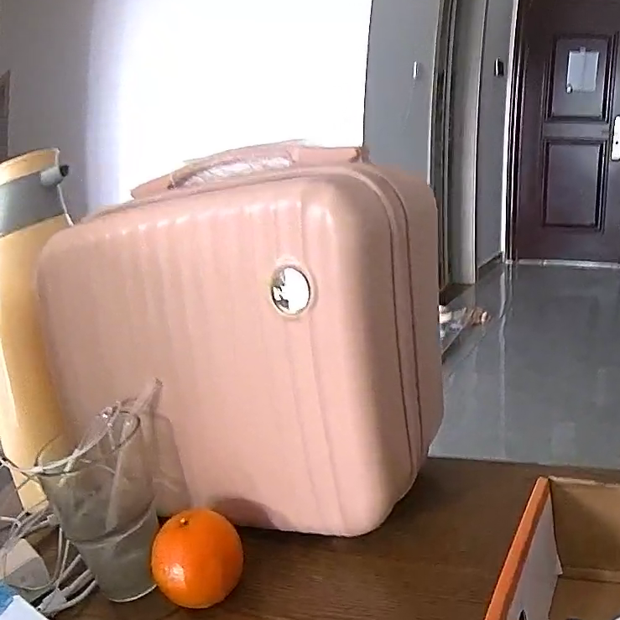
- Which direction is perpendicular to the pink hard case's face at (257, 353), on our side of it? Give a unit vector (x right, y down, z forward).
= x=-0.44, y=0.29, z=-0.85
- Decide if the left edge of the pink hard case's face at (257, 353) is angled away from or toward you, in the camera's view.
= away
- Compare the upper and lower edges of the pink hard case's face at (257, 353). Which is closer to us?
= upper
